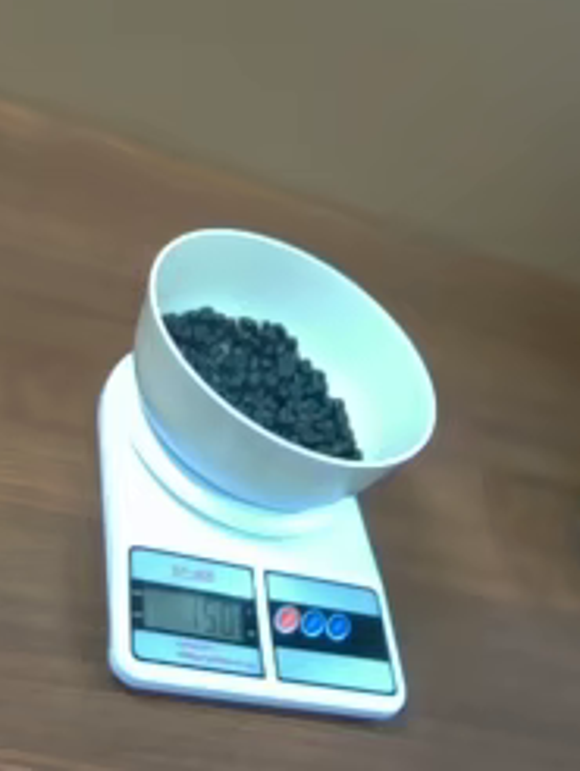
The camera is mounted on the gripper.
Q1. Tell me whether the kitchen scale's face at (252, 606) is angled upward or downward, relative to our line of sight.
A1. up

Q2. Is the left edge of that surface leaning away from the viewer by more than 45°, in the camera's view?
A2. no

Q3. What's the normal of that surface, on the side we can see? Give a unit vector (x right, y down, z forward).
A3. (0.49, -0.58, -0.65)

